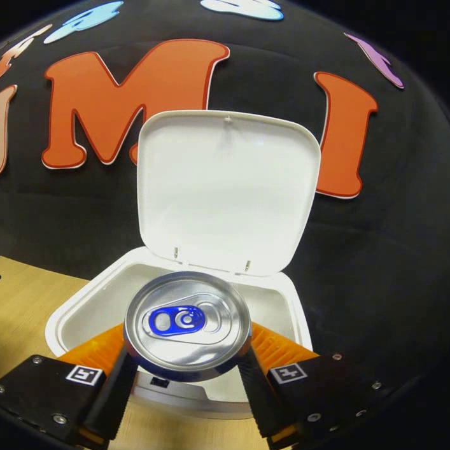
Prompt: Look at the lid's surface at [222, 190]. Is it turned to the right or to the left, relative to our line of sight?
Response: Left

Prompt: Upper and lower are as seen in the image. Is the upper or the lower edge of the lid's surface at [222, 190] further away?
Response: Lower

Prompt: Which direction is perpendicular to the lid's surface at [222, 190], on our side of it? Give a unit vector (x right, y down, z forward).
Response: x=-0.14, y=0.33, z=-0.93

